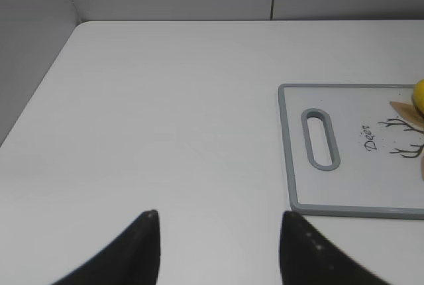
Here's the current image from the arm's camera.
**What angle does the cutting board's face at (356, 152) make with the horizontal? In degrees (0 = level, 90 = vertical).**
1°.

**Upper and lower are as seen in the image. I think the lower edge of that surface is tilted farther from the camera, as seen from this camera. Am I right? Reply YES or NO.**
NO

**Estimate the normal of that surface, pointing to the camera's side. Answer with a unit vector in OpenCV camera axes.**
(-0.04, -0.65, -0.75)

